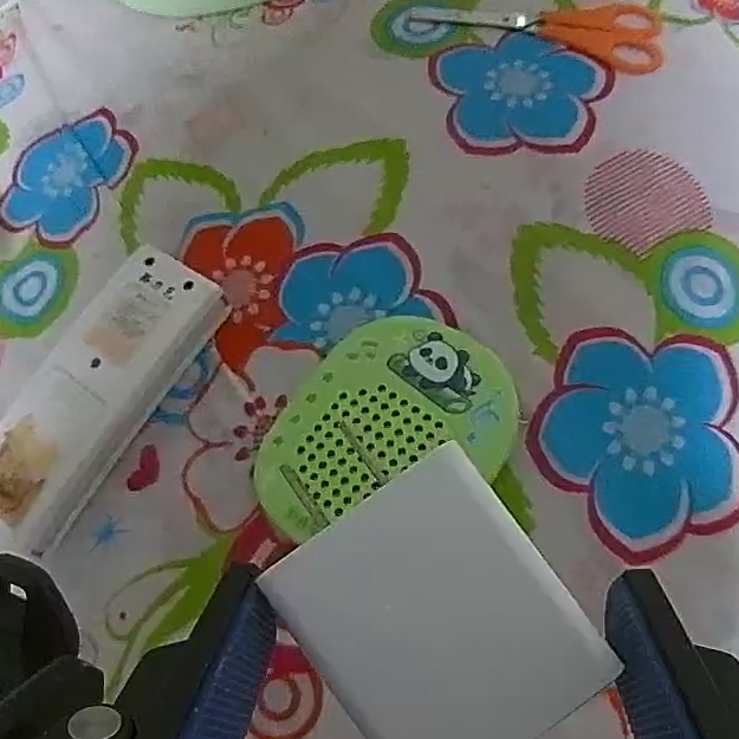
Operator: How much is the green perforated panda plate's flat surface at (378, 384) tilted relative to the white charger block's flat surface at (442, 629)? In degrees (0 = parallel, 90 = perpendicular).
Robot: 7 deg
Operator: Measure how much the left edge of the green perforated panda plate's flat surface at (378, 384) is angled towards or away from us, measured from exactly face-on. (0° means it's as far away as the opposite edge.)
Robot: 8 deg away
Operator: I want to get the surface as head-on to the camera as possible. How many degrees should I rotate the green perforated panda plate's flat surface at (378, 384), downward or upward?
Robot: Turn it 24 deg down
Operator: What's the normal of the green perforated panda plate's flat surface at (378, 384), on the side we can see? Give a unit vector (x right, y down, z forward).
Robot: (-0.15, -0.41, -0.90)
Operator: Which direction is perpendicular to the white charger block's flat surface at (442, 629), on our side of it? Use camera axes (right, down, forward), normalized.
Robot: (-0.17, -0.31, -0.94)
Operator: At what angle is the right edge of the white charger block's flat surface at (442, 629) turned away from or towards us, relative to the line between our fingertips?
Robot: 5 deg towards
